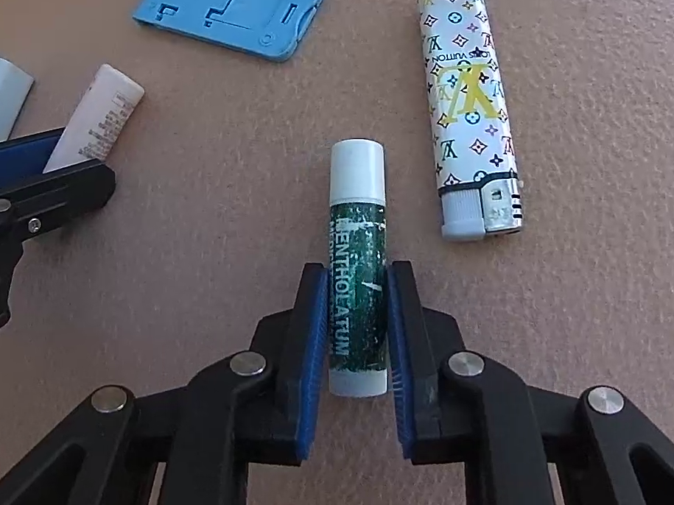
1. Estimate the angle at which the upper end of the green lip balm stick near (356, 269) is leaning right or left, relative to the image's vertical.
1° left
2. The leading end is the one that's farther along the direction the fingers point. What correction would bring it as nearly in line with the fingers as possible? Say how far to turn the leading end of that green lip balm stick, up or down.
turn it 56° down
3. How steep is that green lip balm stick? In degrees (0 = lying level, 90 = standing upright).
0°
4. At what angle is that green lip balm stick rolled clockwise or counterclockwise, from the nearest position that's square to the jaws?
1° counterclockwise
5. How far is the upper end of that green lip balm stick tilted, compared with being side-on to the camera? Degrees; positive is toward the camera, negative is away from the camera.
-6
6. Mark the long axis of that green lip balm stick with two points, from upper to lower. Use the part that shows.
(355, 138) and (357, 398)
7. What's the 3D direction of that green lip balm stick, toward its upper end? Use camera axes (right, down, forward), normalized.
[0.00, -0.99, 0.13]
